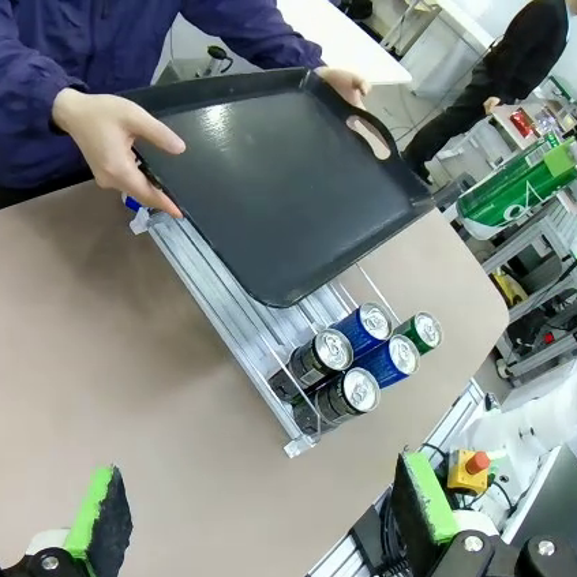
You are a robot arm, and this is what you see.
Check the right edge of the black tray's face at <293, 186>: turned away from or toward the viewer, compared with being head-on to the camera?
Away
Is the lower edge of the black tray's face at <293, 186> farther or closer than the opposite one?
Closer
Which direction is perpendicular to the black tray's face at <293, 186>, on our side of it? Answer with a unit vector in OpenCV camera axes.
[0.48, -0.50, -0.72]
